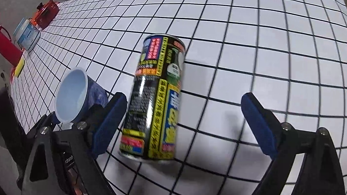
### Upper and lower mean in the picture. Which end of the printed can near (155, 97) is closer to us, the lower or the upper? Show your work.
Ends: lower (147, 160); upper (166, 34)
Axis, upper to lower (right, down, forward): [-0.11, 0.96, -0.27]
Result: lower

